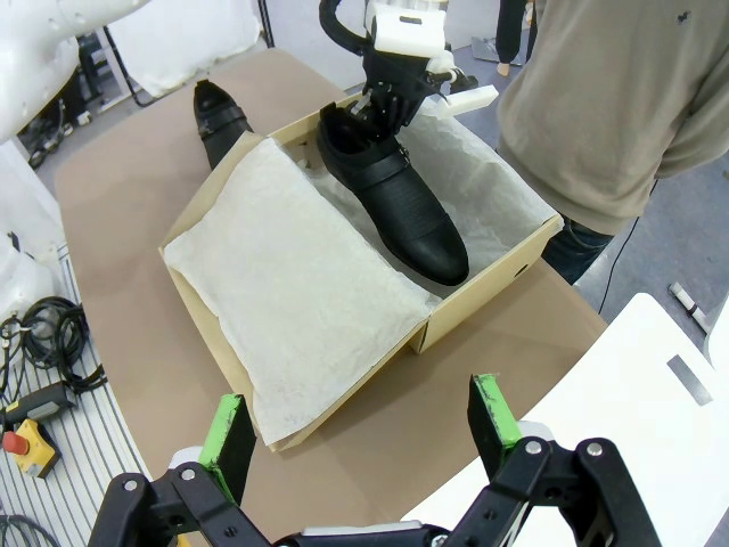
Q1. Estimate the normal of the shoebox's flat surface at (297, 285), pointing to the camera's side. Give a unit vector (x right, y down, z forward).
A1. [-0.48, -0.13, -0.87]

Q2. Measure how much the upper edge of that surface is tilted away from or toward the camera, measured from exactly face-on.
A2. Away by 8°.

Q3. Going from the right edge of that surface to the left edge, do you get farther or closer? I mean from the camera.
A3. Farther.

